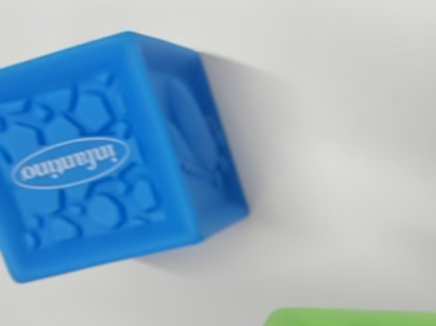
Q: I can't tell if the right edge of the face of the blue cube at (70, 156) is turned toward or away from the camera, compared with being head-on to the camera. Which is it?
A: Toward.
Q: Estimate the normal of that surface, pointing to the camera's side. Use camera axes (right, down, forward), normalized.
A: (-0.32, 0.04, -0.95)
